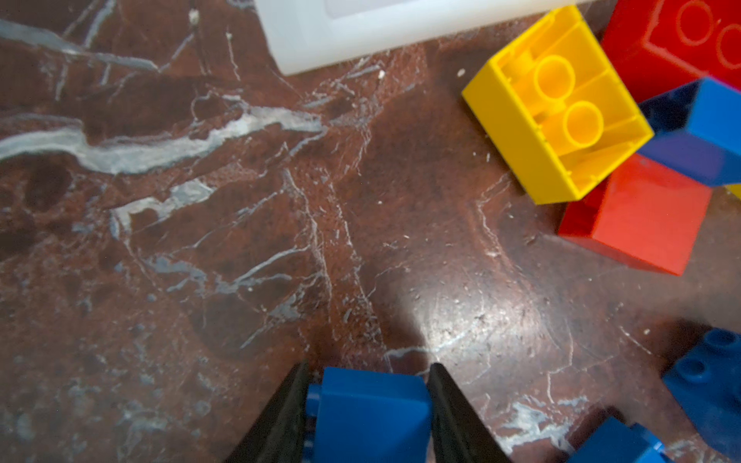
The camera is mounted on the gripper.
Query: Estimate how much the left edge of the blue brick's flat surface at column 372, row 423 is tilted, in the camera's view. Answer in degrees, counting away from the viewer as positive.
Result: -1
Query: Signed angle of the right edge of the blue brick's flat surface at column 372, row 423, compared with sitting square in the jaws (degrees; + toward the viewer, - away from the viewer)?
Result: 1
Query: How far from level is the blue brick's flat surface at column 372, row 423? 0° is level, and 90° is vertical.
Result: 4°
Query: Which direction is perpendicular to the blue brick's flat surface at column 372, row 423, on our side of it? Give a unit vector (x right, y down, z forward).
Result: (0.01, 0.05, -1.00)
